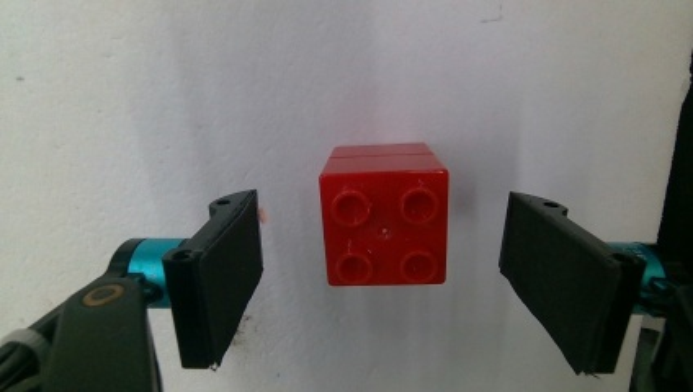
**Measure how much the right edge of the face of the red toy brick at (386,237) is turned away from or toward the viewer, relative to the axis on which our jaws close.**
Toward the viewer by 2 degrees.

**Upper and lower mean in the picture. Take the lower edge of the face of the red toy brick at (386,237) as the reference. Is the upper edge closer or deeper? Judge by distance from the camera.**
Closer.

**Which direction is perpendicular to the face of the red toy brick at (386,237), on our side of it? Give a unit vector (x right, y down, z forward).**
(-0.04, 0.26, -0.97)

